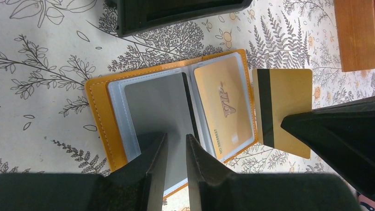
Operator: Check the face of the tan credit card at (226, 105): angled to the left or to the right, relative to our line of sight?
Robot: Right
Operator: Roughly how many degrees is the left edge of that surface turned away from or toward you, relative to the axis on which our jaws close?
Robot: Toward by 33°
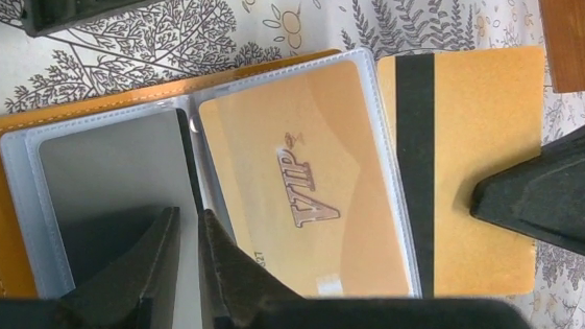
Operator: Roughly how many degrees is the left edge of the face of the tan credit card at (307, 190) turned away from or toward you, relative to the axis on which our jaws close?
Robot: Toward by 10°
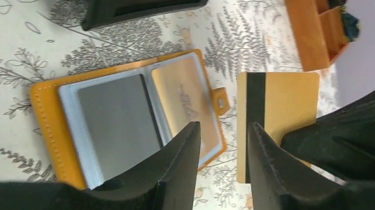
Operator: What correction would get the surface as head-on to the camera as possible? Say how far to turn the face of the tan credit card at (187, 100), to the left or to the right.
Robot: Turn it left by 49°
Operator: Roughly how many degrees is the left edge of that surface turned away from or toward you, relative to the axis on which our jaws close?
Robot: Toward by 56°
